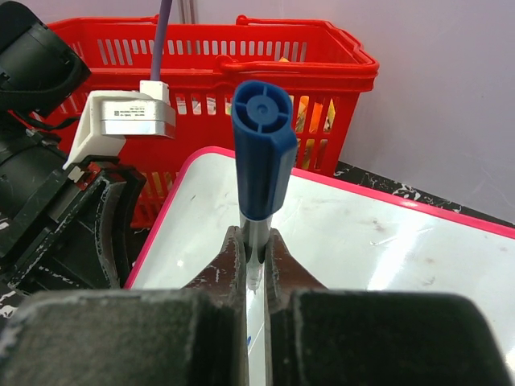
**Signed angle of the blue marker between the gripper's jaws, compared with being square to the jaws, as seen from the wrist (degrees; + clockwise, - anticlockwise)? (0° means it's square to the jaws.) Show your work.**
Ends: lower column 252, row 290; upper column 269, row 81
Axis, upper to lower (right, down, forward): x=-0.03, y=0.48, z=0.88
Fingers: x=0.00, y=-0.76, z=0.65
Result: 3

